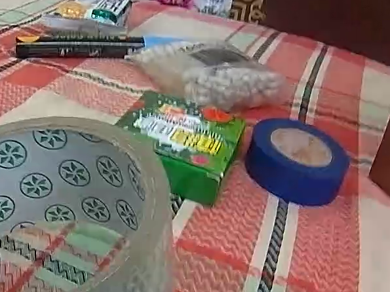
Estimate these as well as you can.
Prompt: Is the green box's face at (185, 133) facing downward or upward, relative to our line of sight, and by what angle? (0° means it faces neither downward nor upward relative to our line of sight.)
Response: 60° upward

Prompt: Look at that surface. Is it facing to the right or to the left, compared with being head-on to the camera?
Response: To the right

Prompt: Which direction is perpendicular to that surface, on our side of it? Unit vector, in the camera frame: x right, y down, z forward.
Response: x=0.18, y=-0.84, z=-0.51

